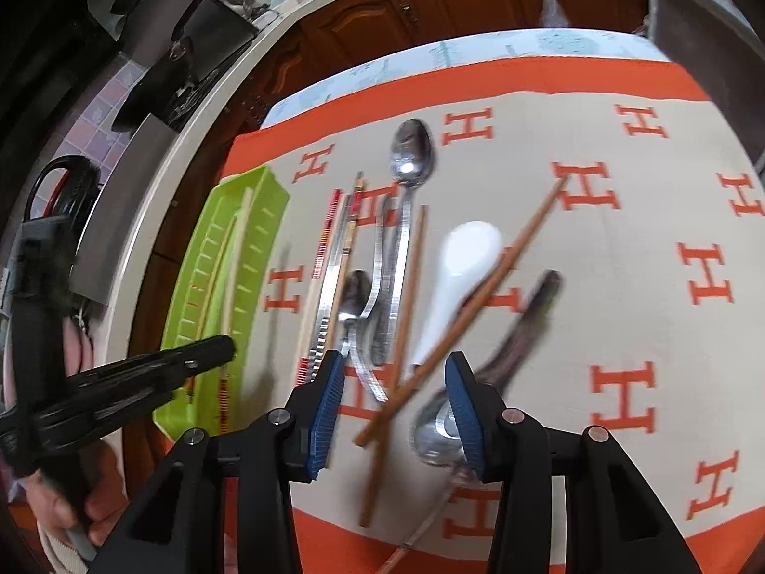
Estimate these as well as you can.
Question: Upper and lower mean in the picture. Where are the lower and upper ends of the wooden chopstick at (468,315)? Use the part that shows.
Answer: (357,445) and (565,175)

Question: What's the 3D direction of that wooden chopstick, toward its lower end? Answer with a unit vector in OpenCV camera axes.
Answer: [-0.63, 0.78, 0.00]

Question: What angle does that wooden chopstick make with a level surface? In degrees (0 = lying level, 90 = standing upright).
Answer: 1 degree

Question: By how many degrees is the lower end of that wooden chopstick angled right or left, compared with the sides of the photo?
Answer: 38 degrees left

